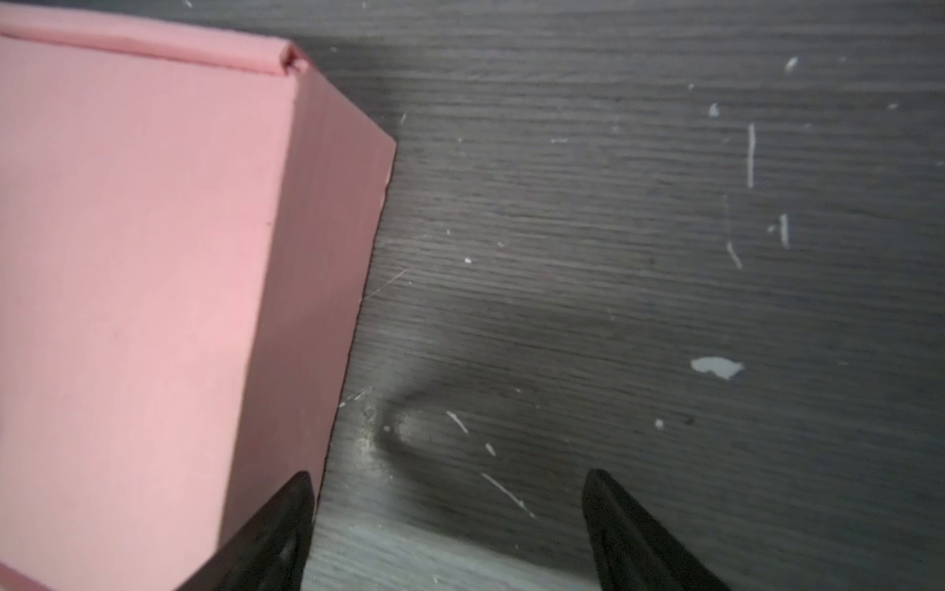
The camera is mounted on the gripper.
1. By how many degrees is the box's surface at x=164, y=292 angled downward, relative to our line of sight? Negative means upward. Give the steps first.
Normal (right, down, forward): (-0.13, -0.01, -0.99)
Result: -1
